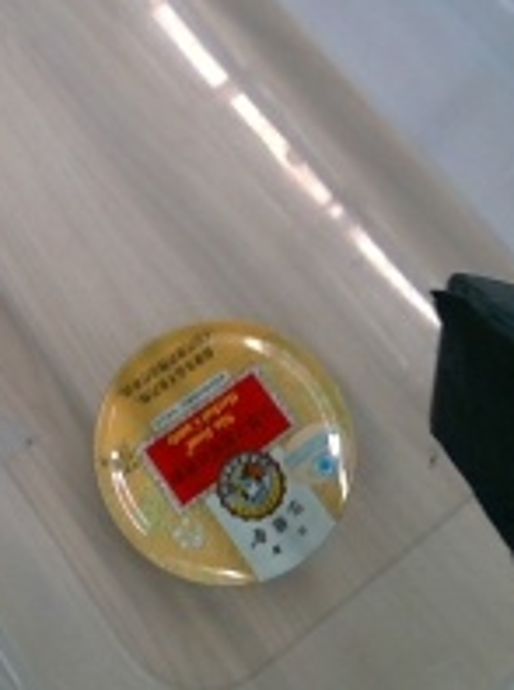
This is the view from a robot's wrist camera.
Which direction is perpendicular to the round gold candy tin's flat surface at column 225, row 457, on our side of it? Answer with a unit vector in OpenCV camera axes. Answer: (0.11, -0.15, -0.98)
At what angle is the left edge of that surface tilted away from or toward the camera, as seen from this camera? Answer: toward the camera by 4 deg
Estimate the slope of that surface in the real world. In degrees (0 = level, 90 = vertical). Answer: 1 deg
